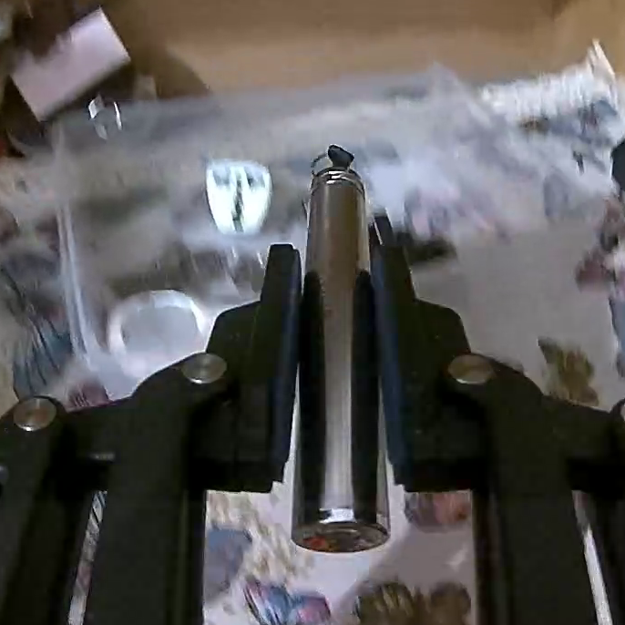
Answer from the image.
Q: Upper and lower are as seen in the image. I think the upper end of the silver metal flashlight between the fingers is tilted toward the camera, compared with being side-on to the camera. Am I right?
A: No
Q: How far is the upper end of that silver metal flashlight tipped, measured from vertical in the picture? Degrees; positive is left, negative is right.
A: 1
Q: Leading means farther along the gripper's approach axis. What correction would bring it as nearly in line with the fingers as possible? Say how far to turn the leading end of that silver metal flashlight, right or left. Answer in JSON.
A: {"turn": "none", "degrees": 0}
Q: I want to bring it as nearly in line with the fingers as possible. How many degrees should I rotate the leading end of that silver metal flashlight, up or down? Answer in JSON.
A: {"turn": "down", "degrees": 18}
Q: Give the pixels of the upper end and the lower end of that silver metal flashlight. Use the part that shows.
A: (338, 146) and (345, 552)
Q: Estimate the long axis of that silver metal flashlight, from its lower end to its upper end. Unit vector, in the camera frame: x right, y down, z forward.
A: (0.02, -0.80, 0.60)
